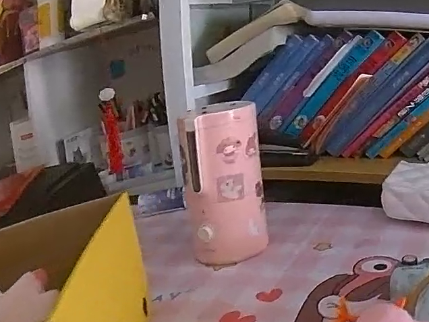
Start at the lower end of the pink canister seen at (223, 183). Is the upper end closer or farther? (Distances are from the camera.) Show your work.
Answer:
Ends: upper (216, 103); lower (234, 263)
Axis, lower to upper (right, down, forward): [-0.14, -0.97, -0.20]
Result: Closer
